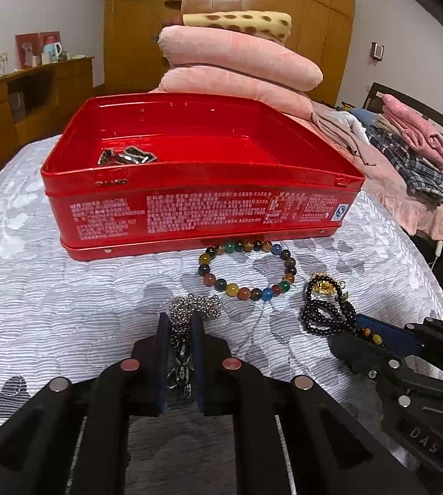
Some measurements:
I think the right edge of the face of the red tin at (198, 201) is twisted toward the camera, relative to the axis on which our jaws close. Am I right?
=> No.
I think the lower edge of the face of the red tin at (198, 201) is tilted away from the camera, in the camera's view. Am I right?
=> Yes.
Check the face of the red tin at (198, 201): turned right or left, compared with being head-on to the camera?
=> Right.
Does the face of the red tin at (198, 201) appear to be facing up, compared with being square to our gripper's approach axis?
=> No.
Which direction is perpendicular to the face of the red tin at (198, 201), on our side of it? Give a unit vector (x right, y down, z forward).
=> [0.31, 0.73, -0.61]
